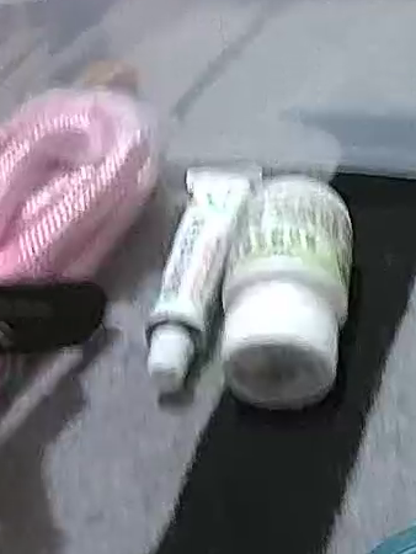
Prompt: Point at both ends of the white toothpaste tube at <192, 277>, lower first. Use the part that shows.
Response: <160, 391> and <229, 164>

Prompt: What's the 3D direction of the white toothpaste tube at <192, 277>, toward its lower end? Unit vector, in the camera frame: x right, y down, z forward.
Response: x=-0.18, y=0.66, z=-0.73

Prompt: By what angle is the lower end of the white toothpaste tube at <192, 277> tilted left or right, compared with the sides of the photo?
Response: Left by 17 degrees.

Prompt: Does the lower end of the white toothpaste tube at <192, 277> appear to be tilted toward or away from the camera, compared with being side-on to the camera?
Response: Toward.

